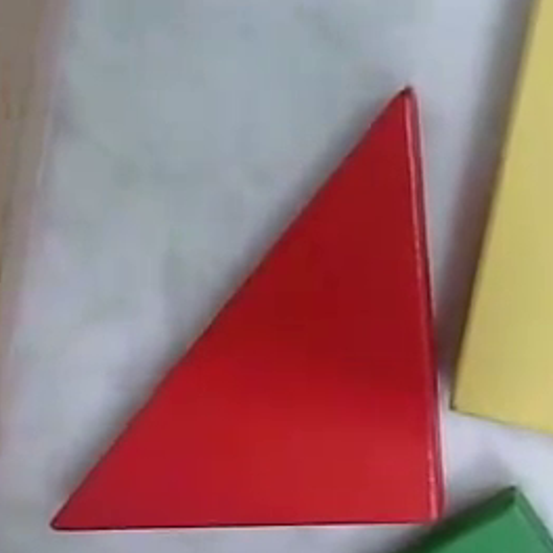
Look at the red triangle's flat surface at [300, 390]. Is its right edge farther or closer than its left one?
Closer
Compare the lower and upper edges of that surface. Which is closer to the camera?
The upper edge
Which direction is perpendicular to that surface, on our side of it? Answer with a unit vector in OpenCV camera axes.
(-0.25, 0.14, -0.96)
